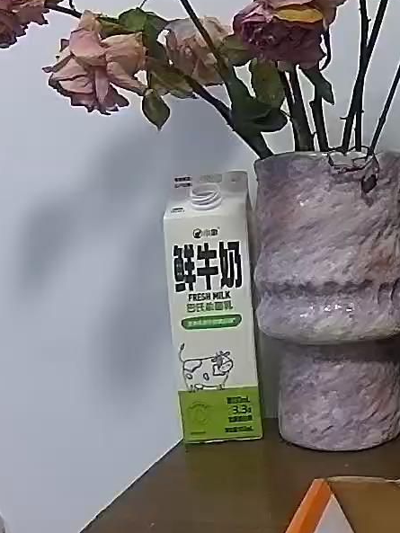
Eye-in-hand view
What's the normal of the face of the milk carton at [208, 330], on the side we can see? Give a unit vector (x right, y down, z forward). [-0.17, 0.07, -0.98]
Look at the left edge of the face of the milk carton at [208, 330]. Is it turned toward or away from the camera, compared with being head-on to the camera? away from the camera
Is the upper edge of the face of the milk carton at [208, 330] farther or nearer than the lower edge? nearer
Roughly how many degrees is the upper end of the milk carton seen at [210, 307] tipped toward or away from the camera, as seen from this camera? toward the camera by 7 deg
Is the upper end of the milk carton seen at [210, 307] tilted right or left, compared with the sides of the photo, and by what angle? left by 4 deg
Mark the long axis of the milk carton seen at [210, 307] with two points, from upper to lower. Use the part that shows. [204, 173] and [223, 441]
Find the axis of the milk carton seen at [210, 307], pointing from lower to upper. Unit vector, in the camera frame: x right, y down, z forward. [-0.07, -1.00, -0.05]
